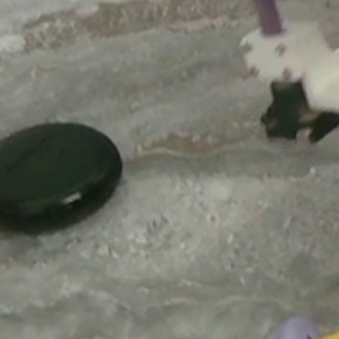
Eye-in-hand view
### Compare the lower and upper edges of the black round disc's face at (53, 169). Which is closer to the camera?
the lower edge

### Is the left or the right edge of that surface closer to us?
the right edge

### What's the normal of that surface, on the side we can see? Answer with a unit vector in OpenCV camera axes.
[-0.07, -0.62, -0.78]

